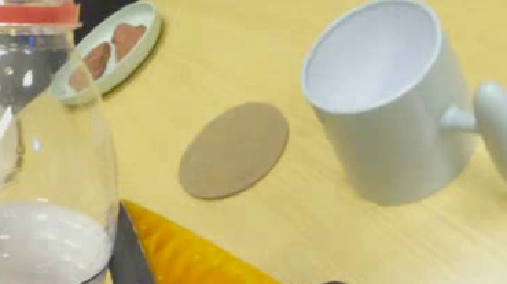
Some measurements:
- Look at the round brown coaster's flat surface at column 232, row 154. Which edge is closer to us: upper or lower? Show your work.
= Normal (right, down, forward): x=-0.48, y=-0.62, z=-0.62
Result: Lower
